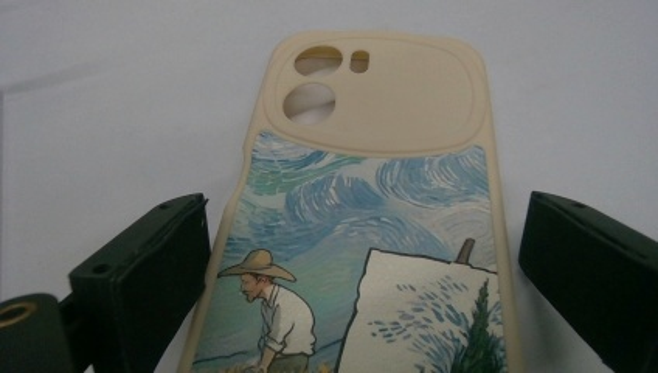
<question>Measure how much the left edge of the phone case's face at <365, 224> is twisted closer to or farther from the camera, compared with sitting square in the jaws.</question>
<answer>Farther by 3°.</answer>
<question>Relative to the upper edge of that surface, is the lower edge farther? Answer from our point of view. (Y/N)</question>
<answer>N</answer>
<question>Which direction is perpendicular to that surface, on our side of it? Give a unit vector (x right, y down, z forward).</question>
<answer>x=-0.05, y=-0.48, z=-0.88</answer>
